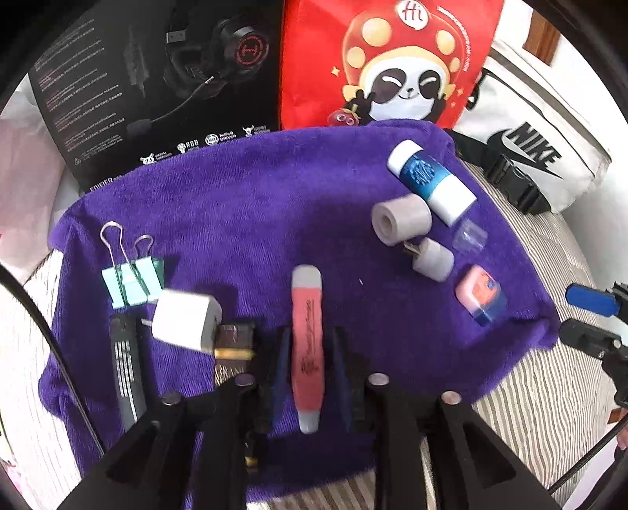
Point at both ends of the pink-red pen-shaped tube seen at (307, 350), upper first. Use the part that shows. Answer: (306, 265) and (308, 434)
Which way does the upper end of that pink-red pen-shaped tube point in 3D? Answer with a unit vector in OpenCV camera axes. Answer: [-0.02, -0.88, 0.47]
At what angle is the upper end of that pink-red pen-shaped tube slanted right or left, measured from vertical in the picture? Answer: 1 degree left
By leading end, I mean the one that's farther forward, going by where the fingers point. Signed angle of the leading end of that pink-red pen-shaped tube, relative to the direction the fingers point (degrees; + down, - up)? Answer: -51
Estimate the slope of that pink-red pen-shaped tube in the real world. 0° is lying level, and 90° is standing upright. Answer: 2 degrees
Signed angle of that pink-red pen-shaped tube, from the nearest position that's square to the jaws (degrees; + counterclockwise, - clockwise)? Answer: 1
